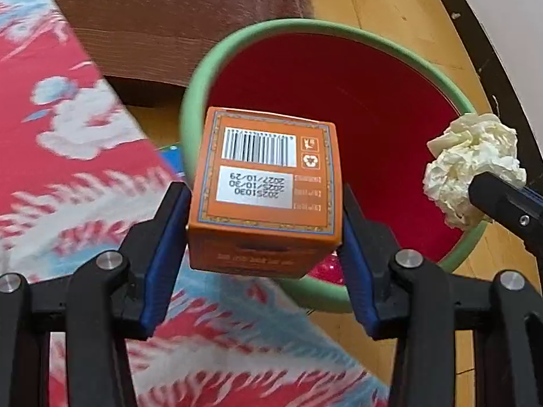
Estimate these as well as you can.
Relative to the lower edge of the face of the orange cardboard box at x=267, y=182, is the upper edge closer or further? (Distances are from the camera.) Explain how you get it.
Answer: Normal (right, down, forward): x=0.16, y=-0.36, z=-0.92
Result: Further
